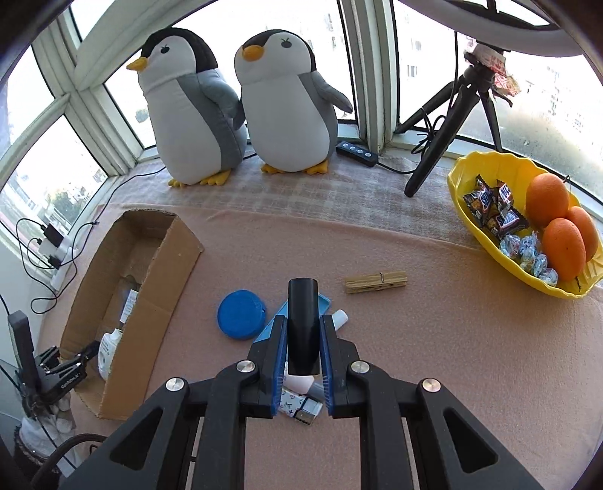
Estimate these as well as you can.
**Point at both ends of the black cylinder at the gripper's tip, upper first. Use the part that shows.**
<304, 277> and <302, 375>

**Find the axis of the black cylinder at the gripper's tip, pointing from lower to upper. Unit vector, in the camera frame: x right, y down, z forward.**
(0.03, -0.92, 0.39)

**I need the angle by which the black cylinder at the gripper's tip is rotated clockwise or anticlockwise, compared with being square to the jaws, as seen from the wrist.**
clockwise by 1 deg

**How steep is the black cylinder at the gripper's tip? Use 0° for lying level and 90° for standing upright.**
12 deg

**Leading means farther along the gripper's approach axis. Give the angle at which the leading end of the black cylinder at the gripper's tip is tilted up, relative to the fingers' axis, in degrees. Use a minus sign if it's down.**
56

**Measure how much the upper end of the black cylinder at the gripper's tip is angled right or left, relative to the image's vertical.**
right by 1 deg

